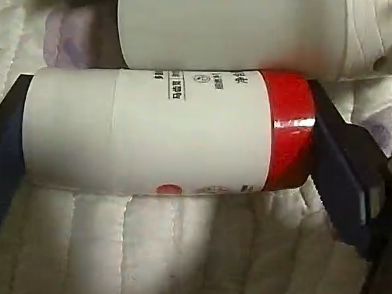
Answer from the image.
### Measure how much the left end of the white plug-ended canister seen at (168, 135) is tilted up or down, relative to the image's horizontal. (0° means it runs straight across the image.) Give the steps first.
Ends: left (22, 127); right (315, 128)
Result: 0°.

